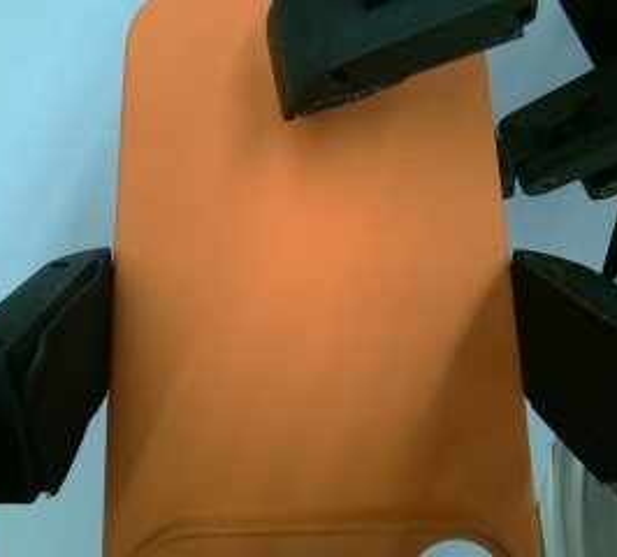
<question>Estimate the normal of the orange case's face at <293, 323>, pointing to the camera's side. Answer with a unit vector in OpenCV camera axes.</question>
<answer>[0.09, -0.18, -0.98]</answer>
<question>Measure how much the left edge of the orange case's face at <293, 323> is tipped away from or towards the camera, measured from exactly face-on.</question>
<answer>towards by 4 degrees</answer>
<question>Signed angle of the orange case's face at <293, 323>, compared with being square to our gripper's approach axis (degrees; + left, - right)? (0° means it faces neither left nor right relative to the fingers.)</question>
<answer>-2</answer>
